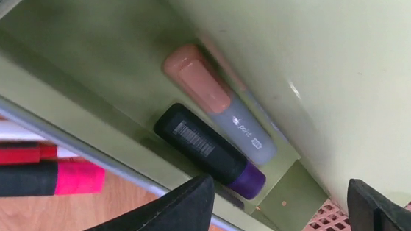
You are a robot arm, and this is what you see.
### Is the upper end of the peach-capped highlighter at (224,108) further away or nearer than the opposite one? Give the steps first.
Ends: upper (174,51); lower (270,160)
Axis, lower to upper (right, down, forward): [-0.56, -0.59, -0.58]
Result: Nearer.

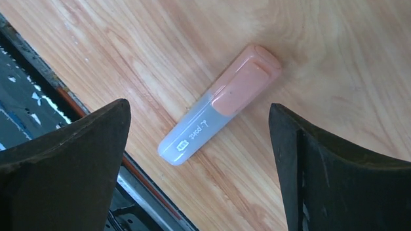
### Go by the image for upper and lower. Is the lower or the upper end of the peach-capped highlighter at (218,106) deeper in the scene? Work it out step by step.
Ends: lower (165,160); upper (270,52)
Axis, upper to lower (right, down, forward): [-0.51, 0.53, 0.67]
Result: The lower end.

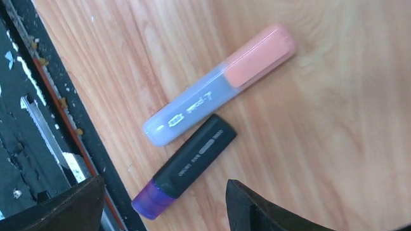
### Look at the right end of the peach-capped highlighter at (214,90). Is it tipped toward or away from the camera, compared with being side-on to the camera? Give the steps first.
Ends: right (288,32); left (150,140)
Axis, left to right (right, down, forward): [0.77, -0.57, -0.27]
Result: Toward the camera.

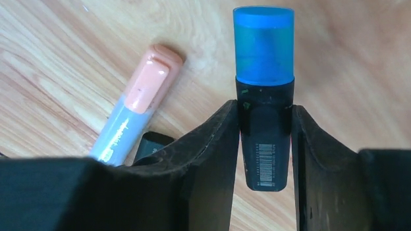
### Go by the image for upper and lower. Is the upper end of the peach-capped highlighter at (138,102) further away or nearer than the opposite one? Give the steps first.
Ends: upper (168,49); lower (104,162)
Axis, lower to upper (right, down, forward): [0.46, -0.68, -0.57]
Result: Nearer.

